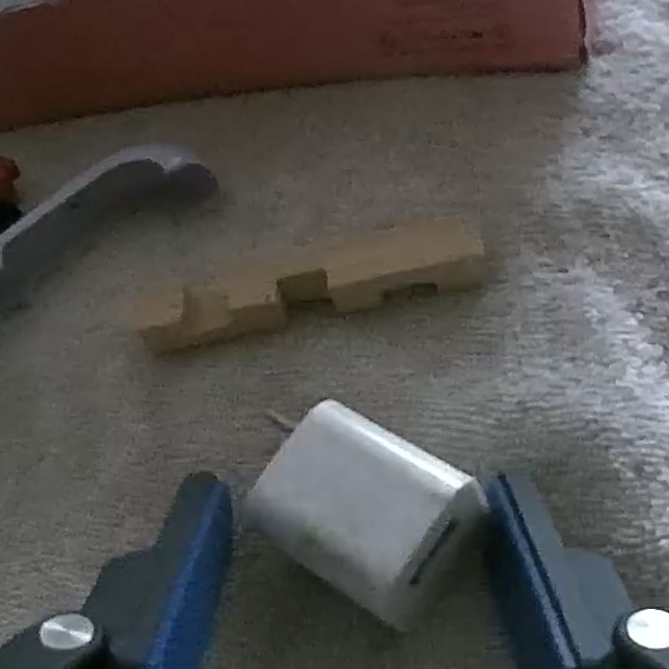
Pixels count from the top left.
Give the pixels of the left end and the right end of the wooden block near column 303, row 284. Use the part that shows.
column 124, row 331 and column 482, row 239
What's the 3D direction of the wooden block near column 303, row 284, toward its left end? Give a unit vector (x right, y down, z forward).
[-0.95, 0.23, 0.20]
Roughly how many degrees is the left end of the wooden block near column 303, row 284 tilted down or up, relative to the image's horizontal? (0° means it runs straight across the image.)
Down by 14 deg.
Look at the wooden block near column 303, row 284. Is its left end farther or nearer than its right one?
Farther.
